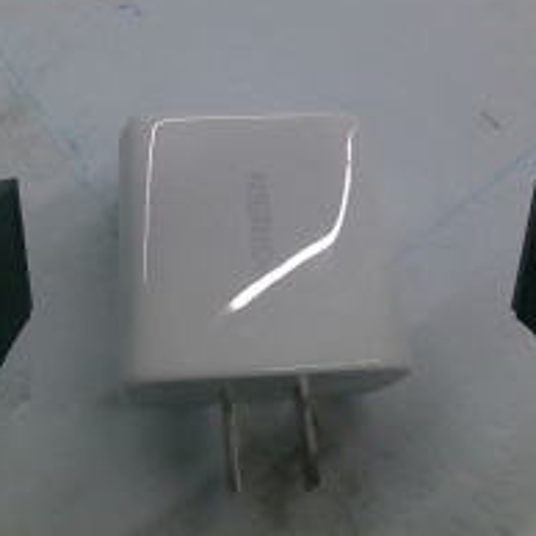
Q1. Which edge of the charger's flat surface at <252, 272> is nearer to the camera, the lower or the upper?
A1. Lower.

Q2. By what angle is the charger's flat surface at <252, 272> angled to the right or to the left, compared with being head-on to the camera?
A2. Right by 7 degrees.

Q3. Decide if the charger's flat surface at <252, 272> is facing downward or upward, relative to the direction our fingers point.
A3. Up.

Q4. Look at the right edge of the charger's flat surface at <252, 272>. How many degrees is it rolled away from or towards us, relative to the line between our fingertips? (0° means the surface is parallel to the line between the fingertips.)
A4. Away by 3 degrees.

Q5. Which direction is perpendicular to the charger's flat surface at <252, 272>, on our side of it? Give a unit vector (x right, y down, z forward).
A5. (0.13, -0.35, -0.93)

